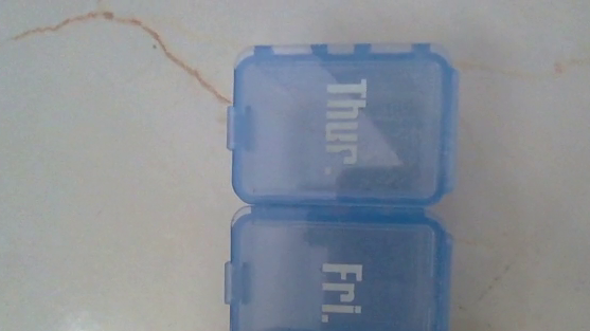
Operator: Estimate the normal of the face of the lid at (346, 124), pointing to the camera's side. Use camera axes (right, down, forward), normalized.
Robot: x=-0.18, y=-0.10, z=-0.98
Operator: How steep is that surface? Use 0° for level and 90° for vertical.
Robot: 4 degrees.
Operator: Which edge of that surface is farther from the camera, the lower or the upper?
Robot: Upper.
